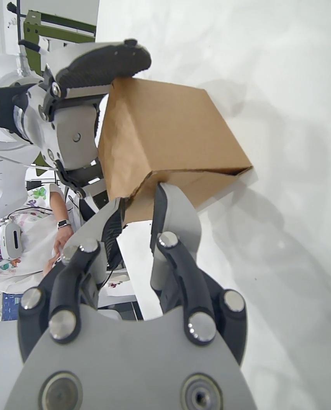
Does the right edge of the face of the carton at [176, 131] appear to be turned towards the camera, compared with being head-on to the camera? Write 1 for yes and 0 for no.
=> 0
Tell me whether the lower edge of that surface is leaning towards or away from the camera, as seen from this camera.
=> Towards the camera.
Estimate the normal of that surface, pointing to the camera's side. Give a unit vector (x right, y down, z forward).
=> [0.40, -0.37, -0.84]
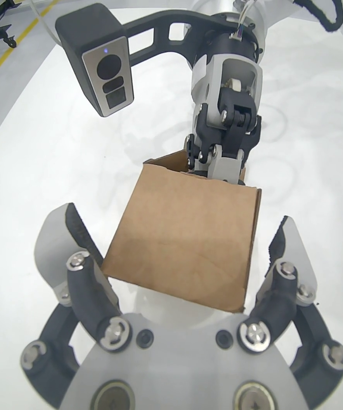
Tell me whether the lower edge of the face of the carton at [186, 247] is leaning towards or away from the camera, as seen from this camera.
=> Towards the camera.
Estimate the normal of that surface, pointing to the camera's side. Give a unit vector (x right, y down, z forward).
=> [-0.07, -0.41, -0.91]
